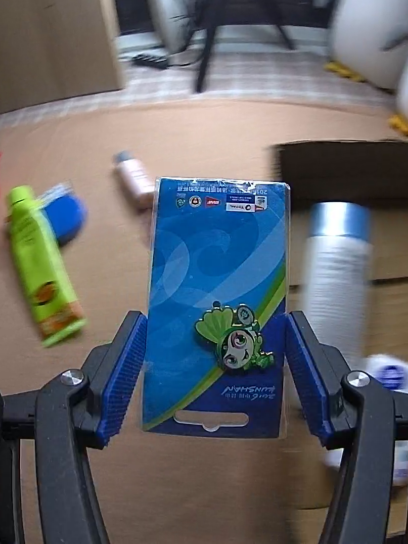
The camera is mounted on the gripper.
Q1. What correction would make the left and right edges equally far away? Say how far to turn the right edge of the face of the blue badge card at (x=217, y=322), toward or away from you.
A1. Turn it 1 degree away from me

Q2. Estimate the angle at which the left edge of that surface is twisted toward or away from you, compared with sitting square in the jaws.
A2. 2 degrees away

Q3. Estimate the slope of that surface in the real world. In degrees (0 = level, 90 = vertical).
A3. 16 degrees

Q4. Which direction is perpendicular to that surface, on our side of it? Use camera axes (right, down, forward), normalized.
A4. x=-0.07, y=-0.14, z=-0.99

